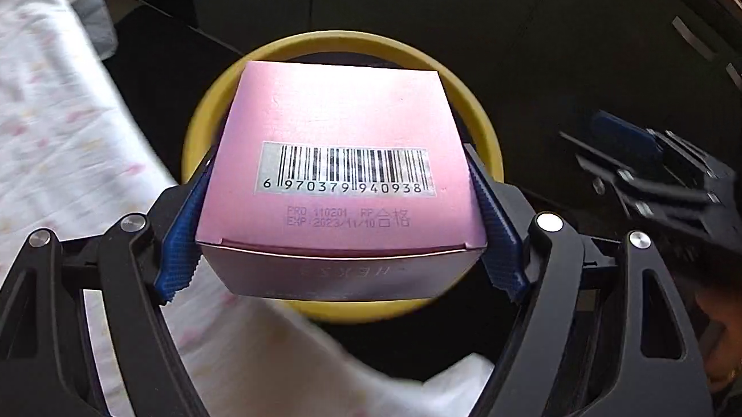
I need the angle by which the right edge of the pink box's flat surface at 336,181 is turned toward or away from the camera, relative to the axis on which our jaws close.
3 degrees away
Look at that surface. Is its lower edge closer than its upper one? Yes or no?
yes
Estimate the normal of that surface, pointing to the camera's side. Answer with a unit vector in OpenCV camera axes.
[0.14, -0.43, -0.89]
